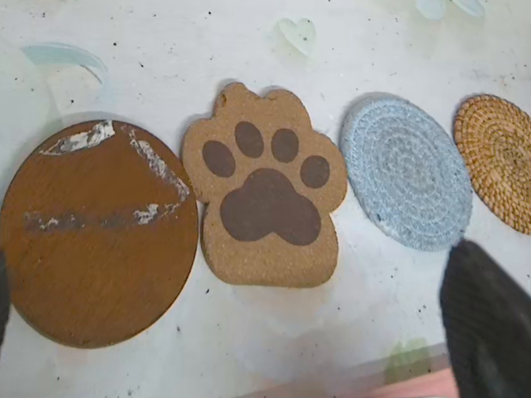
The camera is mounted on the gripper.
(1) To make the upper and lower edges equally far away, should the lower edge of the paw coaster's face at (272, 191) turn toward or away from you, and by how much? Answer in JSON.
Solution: {"turn": "away", "degrees": 20}
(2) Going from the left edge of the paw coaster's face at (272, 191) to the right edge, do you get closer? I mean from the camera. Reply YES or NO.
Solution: NO
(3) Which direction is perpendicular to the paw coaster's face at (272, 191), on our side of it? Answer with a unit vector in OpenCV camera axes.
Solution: [0.39, -0.30, -0.87]
